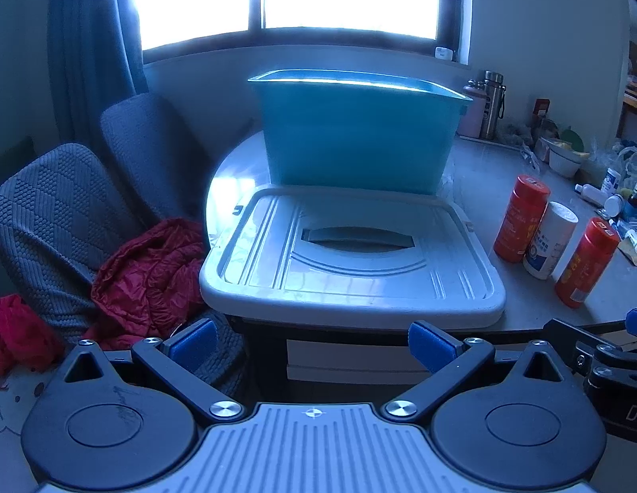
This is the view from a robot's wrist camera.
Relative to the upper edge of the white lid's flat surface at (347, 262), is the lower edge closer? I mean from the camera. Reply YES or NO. YES
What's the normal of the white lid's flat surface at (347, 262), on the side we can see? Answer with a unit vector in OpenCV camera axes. x=0.02, y=-0.77, z=-0.64
